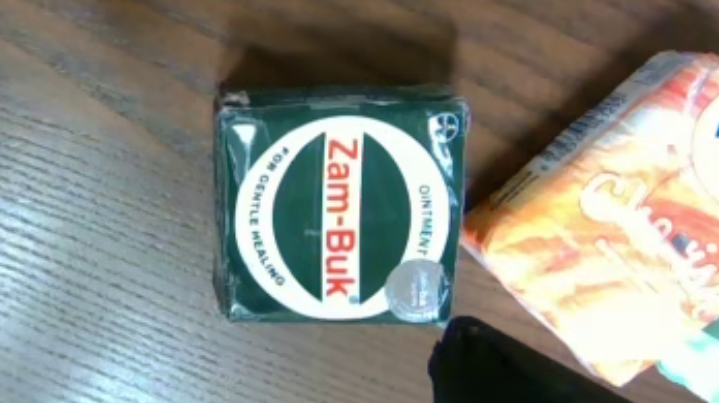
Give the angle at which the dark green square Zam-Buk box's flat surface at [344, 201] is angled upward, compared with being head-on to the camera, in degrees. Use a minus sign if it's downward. -17
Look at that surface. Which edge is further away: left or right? The right edge.
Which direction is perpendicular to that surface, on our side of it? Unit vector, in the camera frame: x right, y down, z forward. [0.24, 0.28, -0.93]
